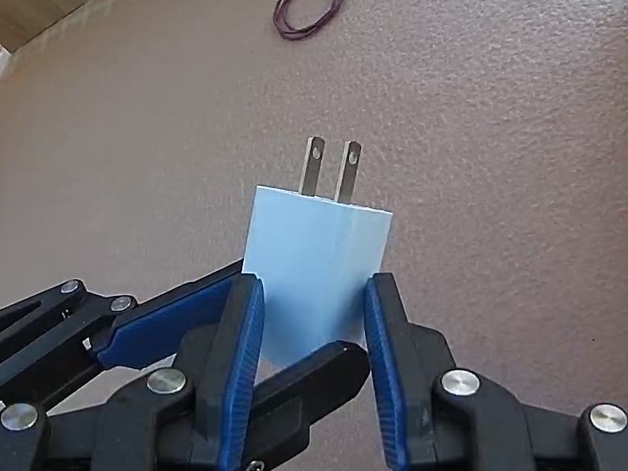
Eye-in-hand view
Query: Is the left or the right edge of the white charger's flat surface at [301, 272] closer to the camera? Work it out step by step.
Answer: Normal (right, down, forward): [-0.56, 0.02, -0.83]
Result: the right edge
